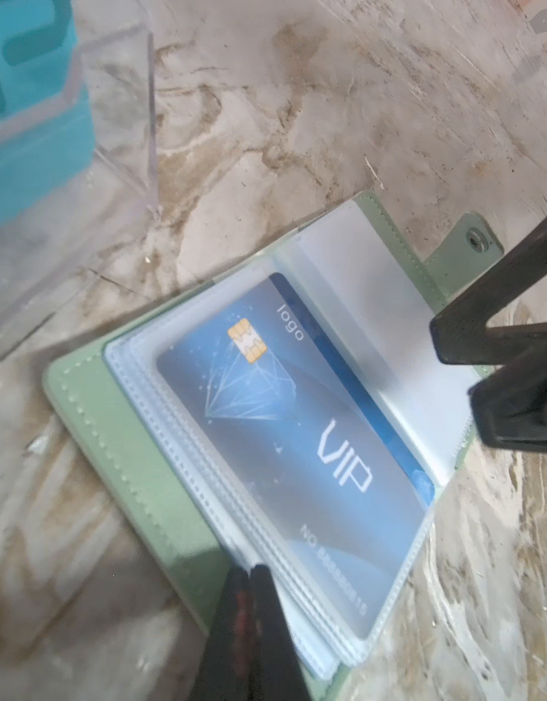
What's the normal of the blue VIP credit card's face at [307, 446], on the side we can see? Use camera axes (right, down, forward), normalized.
(0.52, -0.35, -0.78)
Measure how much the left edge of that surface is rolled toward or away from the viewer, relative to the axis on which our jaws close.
toward the viewer by 27 deg
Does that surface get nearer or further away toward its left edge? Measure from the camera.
nearer
